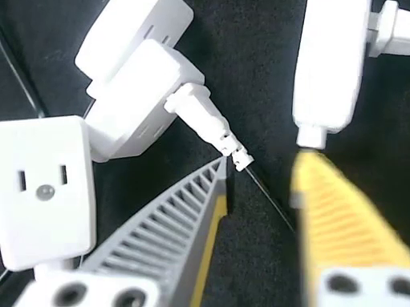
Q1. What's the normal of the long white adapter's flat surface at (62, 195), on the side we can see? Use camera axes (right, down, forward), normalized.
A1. [0.35, 0.04, -0.94]

